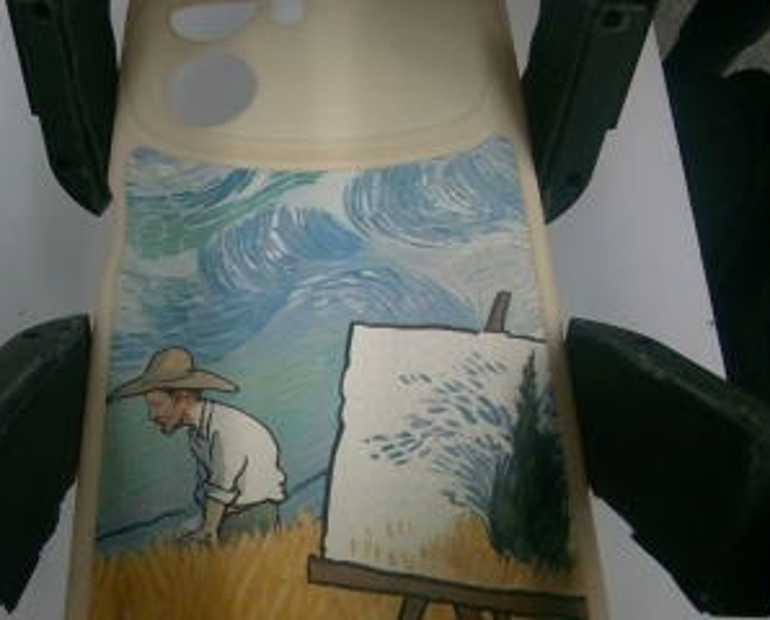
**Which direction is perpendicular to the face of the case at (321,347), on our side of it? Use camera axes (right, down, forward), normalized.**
[0.19, -0.32, -0.93]

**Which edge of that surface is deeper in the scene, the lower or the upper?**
Upper.

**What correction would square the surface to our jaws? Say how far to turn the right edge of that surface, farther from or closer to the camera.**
Turn it 1 deg closer to the camera.

